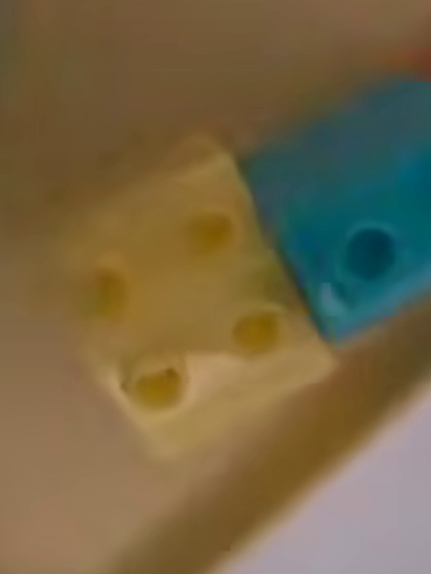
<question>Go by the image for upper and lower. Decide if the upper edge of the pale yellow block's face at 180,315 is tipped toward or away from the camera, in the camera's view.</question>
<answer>toward</answer>
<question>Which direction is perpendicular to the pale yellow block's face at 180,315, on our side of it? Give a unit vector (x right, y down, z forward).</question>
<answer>x=0.16, y=0.29, z=-0.94</answer>
